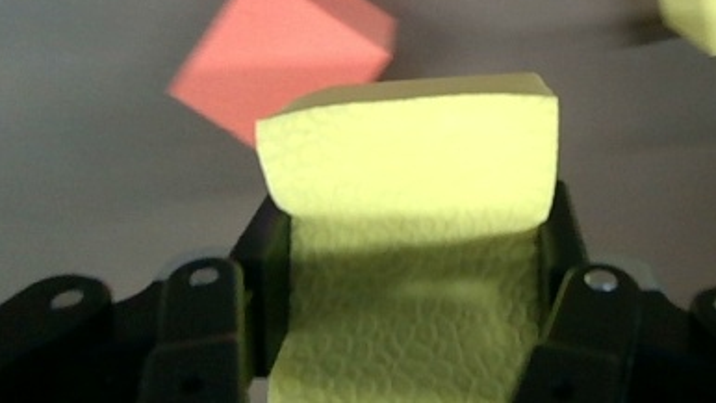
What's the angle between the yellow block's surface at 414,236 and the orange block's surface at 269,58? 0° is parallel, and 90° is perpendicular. 14 deg.
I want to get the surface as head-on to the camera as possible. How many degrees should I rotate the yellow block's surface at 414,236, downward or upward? Turn it up by 16 deg.
